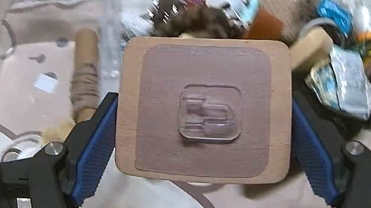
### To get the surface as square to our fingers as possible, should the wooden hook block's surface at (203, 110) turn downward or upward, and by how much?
Turn it 33 degrees down

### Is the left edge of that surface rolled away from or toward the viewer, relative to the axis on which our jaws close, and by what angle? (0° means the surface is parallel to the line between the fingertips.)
3 degrees away

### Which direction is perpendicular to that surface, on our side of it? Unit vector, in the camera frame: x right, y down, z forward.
[-0.10, -0.02, -1.00]

